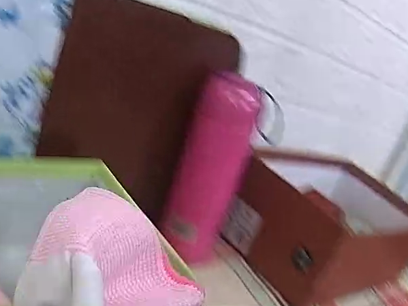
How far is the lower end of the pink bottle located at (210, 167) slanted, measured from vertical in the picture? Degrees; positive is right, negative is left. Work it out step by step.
Ends: lower (179, 259); upper (239, 74)
Result: -18
